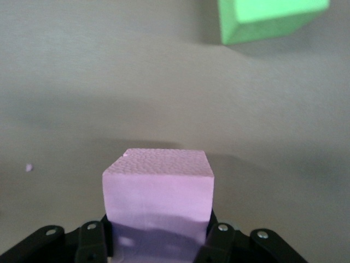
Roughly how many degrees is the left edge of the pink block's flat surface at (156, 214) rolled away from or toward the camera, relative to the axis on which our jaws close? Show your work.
Normal (right, down, forward): (-0.02, 0.22, -0.98)
Line between the fingertips: (1.00, -0.02, -0.01)
Result: away by 1 deg

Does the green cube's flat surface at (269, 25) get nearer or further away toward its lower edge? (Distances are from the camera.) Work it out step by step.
Normal (right, down, forward): (0.15, 0.98, 0.13)
Result: further away

